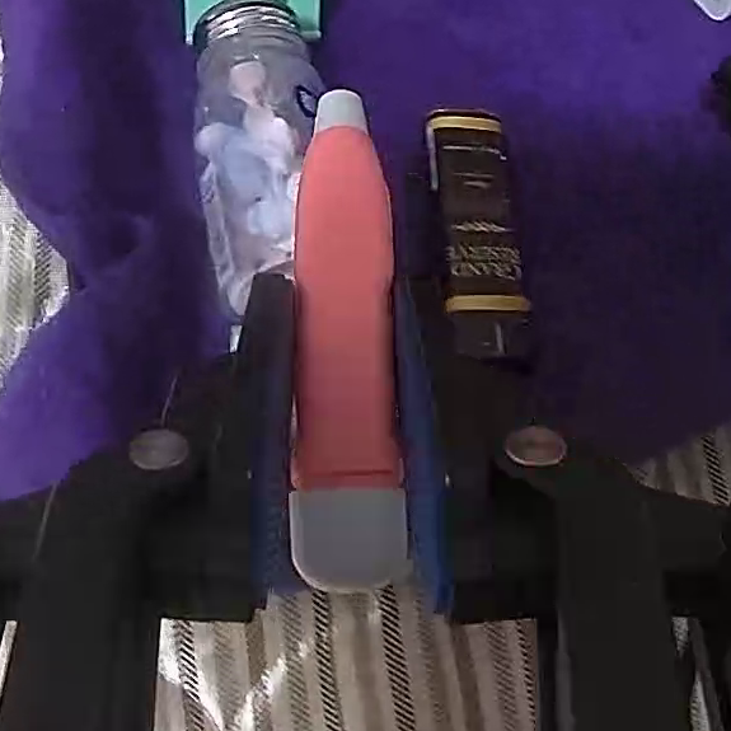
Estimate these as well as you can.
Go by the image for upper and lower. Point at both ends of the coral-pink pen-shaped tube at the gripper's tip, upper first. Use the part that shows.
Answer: (344, 89) and (346, 591)
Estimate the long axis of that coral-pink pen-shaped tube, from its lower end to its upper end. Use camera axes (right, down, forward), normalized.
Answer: [-0.01, -0.98, 0.18]
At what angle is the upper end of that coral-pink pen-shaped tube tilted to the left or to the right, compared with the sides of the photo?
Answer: 0°
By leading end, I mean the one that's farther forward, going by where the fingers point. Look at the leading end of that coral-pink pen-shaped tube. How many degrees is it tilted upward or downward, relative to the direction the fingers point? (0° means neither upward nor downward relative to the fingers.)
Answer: 45° up
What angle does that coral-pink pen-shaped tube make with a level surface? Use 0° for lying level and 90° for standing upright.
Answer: 7°
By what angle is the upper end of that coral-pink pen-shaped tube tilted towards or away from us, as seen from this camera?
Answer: 13° away
